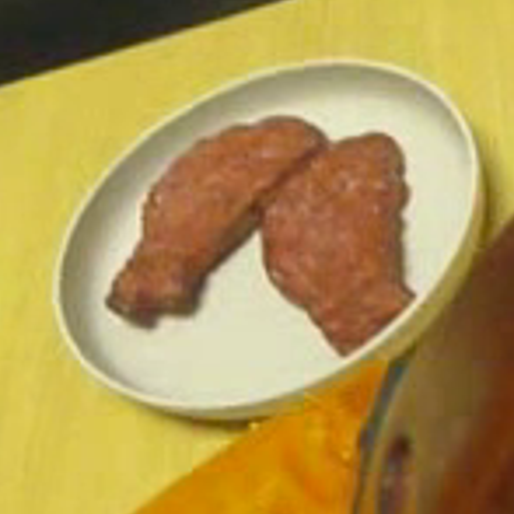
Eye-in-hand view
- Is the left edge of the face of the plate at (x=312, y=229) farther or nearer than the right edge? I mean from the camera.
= farther
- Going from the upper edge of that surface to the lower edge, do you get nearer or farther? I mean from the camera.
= nearer
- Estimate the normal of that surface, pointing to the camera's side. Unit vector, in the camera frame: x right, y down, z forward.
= (-0.44, -0.58, -0.69)
